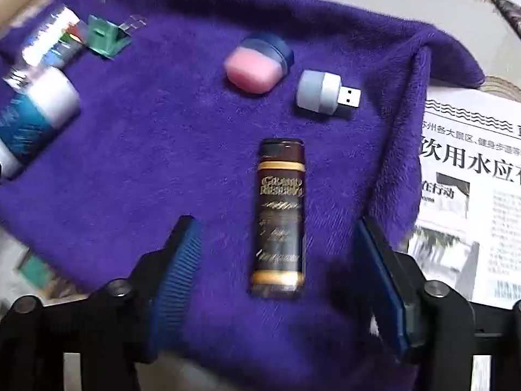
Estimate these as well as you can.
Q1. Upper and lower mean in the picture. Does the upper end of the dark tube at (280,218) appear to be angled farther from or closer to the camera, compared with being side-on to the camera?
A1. Farther from the camera

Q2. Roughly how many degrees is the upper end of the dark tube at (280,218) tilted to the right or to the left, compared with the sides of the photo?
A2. 3° to the right

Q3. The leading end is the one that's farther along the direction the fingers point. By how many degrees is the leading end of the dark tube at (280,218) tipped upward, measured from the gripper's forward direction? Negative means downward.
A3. 40

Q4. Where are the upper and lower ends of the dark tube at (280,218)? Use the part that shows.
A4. (283,138) and (276,298)

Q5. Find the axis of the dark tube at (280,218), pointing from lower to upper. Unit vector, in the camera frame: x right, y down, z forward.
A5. x=0.07, y=-0.90, z=0.43

